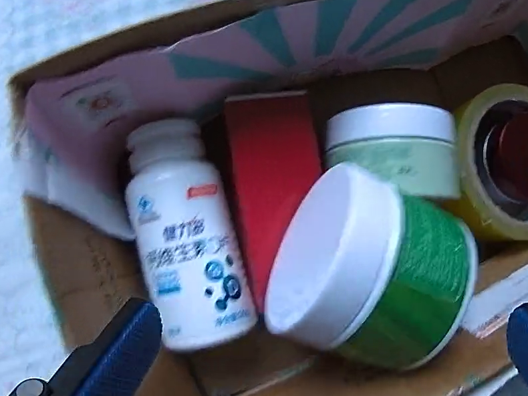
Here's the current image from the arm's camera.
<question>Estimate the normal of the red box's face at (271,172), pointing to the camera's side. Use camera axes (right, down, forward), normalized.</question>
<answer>x=0.07, y=-0.16, z=-0.98</answer>
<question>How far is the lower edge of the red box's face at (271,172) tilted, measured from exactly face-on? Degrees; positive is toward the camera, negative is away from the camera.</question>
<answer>13</answer>
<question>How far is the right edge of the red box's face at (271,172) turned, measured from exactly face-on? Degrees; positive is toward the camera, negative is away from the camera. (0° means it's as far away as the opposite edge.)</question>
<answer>-5</answer>
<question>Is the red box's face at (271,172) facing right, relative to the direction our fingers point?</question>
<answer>Yes</answer>
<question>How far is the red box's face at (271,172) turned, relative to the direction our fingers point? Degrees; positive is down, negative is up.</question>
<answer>-26</answer>
